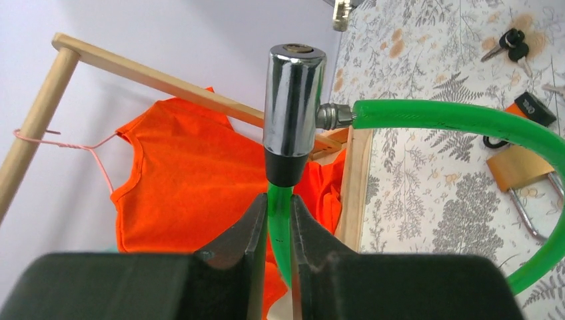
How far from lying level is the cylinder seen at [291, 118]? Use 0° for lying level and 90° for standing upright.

24 deg

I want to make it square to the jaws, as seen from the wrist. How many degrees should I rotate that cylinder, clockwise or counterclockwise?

turn it 4 deg CCW

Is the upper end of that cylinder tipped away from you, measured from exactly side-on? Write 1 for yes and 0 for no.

0

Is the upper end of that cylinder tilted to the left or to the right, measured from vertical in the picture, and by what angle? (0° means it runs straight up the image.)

6 deg right

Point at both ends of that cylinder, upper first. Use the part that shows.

[299, 44] and [284, 186]

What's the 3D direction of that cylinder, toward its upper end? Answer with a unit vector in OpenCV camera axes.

[0.07, -0.81, -0.58]

